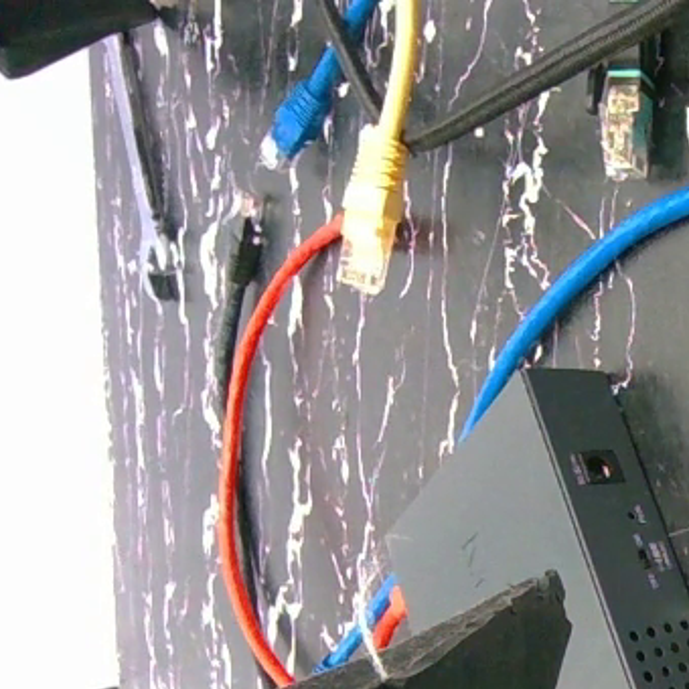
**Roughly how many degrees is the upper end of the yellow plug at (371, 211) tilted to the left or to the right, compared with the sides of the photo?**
7° right

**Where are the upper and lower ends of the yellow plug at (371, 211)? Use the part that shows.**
(382, 129) and (360, 291)

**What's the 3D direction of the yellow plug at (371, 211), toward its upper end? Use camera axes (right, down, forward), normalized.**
[0.14, -0.97, -0.18]

